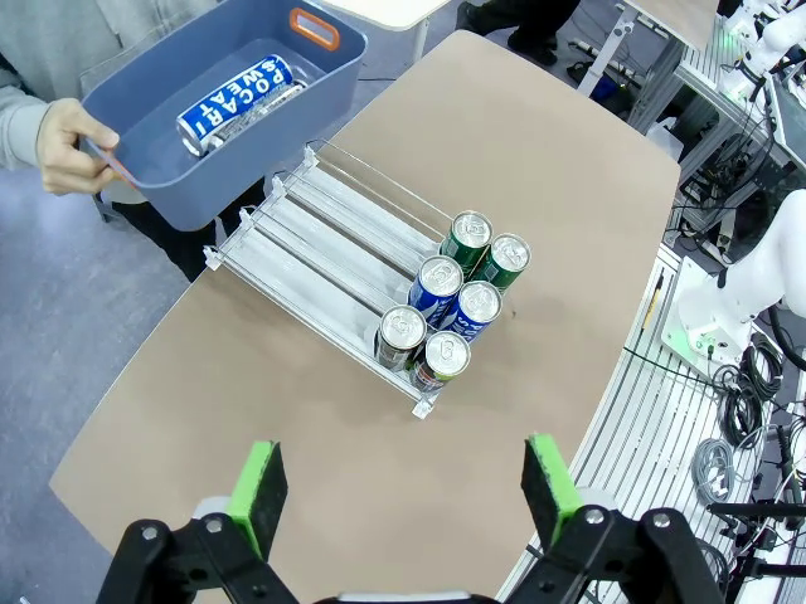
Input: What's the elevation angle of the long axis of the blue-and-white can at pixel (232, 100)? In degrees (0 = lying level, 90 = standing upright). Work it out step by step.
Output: Ends: left (180, 139); right (287, 64)
Axis, right to left (right, down, forward): [-0.63, 0.69, -0.34]
Up: [0.14, -0.35, -0.92]
Result: 1 degree
